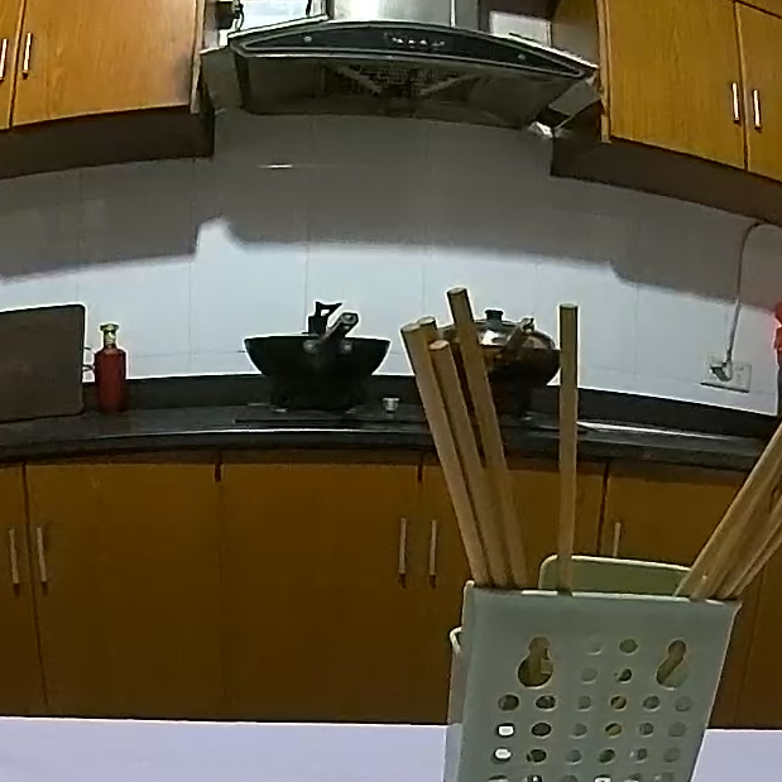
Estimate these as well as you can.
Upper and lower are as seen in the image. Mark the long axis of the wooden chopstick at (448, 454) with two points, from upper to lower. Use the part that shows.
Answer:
(410, 324) and (484, 585)
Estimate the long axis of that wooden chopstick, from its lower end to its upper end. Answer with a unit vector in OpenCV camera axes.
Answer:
x=-0.28, y=-0.88, z=-0.39
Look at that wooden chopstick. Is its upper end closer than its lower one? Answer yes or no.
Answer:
yes
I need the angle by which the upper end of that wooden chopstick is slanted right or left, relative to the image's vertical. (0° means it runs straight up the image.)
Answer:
16 deg left
